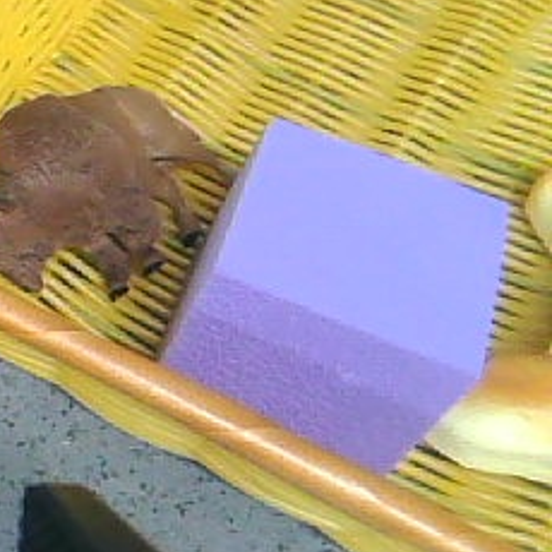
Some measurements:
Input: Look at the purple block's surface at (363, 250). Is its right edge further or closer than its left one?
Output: Further.
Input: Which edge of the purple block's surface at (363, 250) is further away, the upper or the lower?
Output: The upper edge.
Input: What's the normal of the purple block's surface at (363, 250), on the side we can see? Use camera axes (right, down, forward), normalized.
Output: (0.34, -0.59, -0.73)
